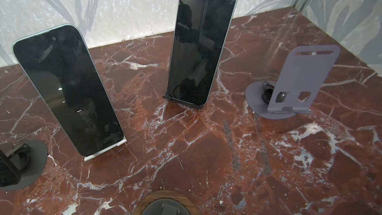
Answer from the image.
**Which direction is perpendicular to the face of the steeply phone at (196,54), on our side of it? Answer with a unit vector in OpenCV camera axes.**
(-0.20, 0.37, -0.91)

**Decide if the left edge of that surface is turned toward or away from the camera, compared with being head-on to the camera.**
Away from the camera.

